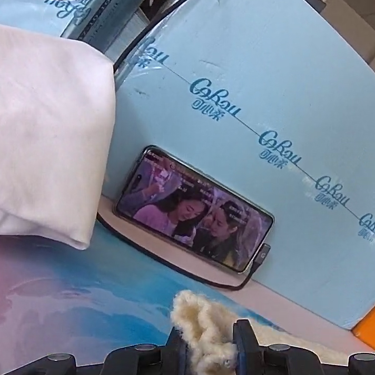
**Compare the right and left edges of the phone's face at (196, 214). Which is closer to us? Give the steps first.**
Normal (right, down, forward): [0.31, 0.17, -0.94]
Result: left

